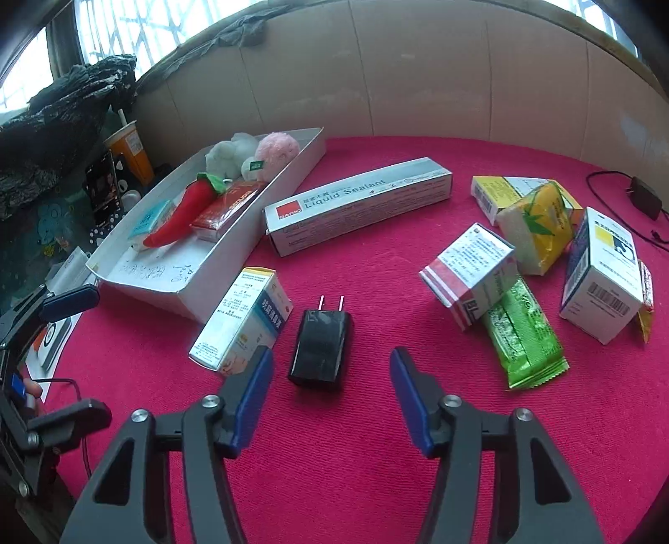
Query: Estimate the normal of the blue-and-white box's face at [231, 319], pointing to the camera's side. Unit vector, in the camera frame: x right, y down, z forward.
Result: x=-0.19, y=-0.66, z=-0.73
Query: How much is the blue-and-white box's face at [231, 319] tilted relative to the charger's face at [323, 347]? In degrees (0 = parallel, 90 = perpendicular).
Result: 3°
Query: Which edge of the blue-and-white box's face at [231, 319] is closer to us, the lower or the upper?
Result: Lower
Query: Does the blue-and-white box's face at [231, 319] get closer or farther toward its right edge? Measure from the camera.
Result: Closer
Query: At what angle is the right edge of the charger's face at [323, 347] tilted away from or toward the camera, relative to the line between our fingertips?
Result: 12° toward
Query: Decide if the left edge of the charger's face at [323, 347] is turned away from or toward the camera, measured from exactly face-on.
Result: Away
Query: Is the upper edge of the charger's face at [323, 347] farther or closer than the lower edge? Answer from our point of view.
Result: Farther
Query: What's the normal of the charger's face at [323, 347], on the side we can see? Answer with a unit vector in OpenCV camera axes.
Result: x=-0.19, y=-0.61, z=-0.77
